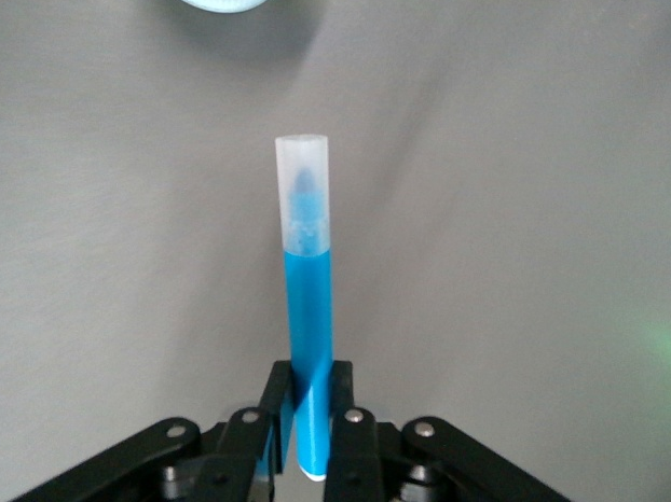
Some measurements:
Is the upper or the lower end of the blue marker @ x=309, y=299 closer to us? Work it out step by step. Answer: Ends: lower x=314, y=480; upper x=304, y=135
Axis, upper to lower (right, down, forward): x=0.01, y=0.95, z=0.30
Result: Upper.
